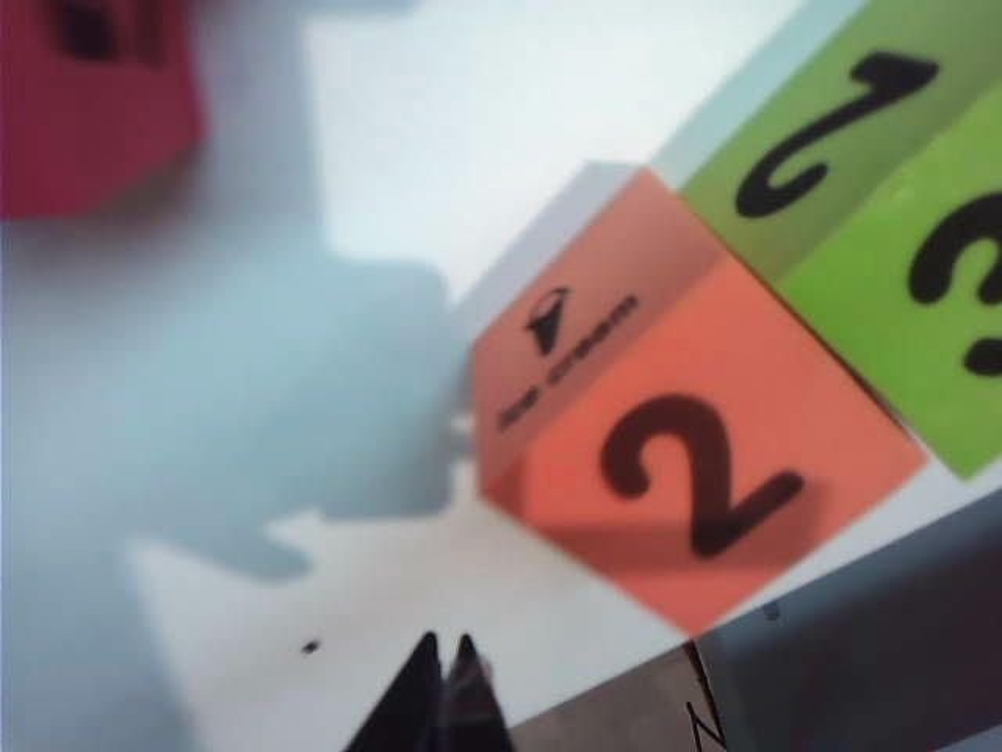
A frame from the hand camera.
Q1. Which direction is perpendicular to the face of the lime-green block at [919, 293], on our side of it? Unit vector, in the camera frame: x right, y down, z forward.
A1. x=0.06, y=0.44, z=-0.90

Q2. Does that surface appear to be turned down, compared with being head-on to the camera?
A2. Yes

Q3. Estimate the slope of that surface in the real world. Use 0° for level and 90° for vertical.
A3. 3 degrees

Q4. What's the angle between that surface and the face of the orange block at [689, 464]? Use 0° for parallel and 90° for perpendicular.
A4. 2 degrees

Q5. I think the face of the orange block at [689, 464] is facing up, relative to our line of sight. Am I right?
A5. No

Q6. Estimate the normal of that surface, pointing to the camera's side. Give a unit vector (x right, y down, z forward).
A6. x=0.04, y=0.47, z=-0.88

